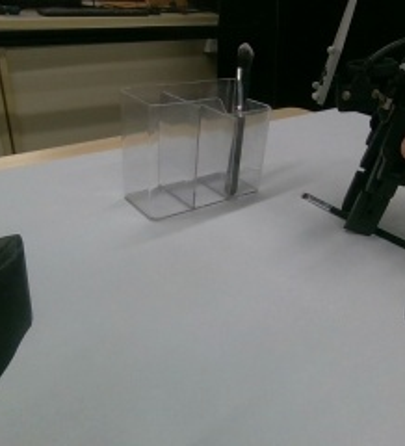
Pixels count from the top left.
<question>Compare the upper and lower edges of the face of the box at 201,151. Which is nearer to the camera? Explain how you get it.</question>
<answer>Normal (right, down, forward): [0.57, 0.45, -0.69]
Result: Upper</answer>
